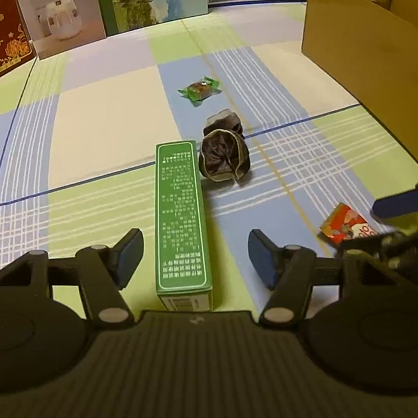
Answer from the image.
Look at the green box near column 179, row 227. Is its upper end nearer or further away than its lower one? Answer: Further away
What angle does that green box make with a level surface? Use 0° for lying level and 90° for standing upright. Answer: 3°
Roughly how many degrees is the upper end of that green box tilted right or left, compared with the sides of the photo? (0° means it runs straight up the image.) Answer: Left by 4°
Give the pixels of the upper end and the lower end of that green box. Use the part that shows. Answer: column 173, row 140 and column 185, row 312
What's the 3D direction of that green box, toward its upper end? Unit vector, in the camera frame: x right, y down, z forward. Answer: (-0.12, -0.84, 0.54)
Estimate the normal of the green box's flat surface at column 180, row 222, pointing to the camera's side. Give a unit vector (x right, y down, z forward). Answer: (-0.04, -0.54, -0.84)
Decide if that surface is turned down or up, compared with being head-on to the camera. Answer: Up
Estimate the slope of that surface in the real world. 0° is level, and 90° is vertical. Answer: 3°
